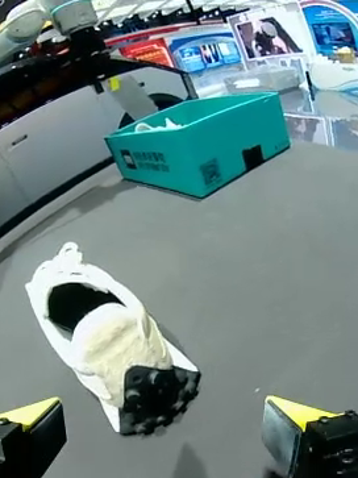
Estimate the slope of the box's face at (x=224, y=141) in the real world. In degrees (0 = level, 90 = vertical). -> 89 degrees.
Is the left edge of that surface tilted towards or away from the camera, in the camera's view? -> Towards.
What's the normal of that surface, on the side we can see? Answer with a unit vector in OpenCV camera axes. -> [0.56, 0.30, -0.77]
